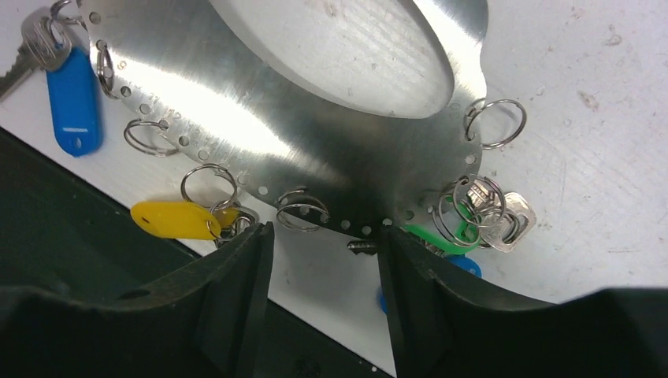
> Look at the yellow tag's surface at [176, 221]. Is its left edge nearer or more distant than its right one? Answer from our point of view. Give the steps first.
Normal (right, down, forward): [-0.13, 0.52, -0.84]
Result: more distant
